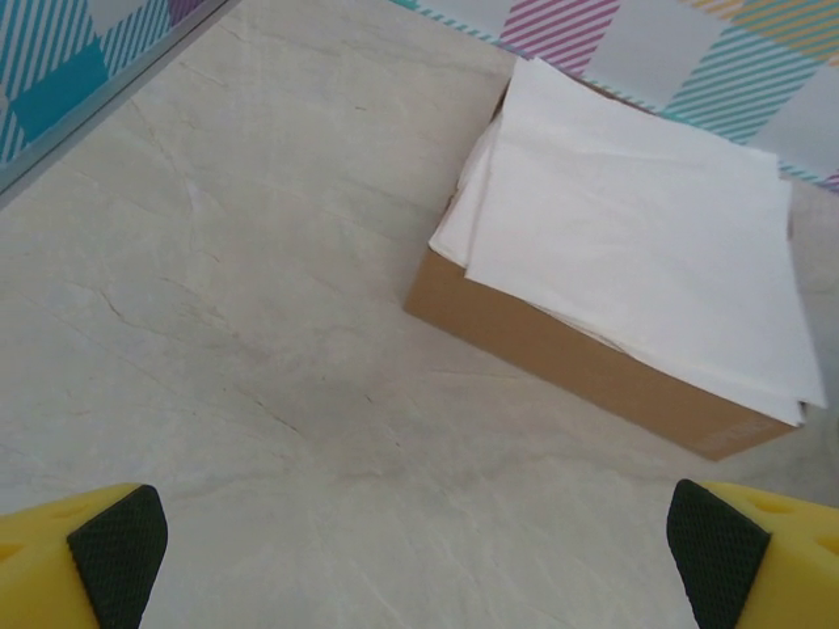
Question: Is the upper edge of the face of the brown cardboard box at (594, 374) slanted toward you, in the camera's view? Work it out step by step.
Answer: Normal (right, down, forward): [-0.37, 0.75, -0.54]
Result: Yes.

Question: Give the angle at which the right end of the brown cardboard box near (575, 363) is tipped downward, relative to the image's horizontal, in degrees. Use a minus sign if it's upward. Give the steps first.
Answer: Ends: right (777, 462); left (412, 283)
Result: 26

